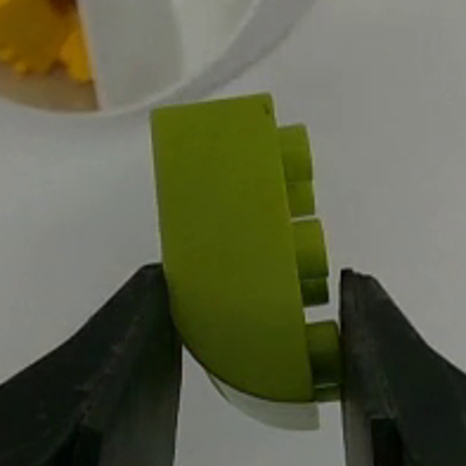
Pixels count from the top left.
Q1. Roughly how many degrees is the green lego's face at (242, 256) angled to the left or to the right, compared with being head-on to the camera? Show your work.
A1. Normal (right, down, forward): (-0.14, -0.08, -0.99)
Result: to the left by 7°

